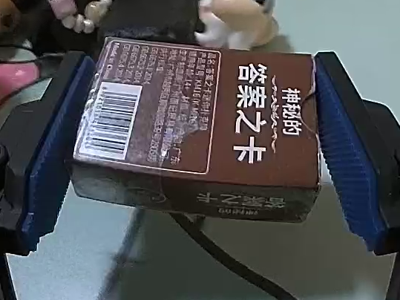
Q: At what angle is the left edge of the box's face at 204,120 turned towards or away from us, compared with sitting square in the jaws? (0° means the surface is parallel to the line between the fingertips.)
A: 0°.
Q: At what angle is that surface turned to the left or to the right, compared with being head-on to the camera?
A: 2° to the right.
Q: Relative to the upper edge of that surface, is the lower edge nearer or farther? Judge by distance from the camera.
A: Nearer.
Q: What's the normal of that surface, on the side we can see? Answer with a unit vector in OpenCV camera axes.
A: [0.02, -0.47, -0.88]
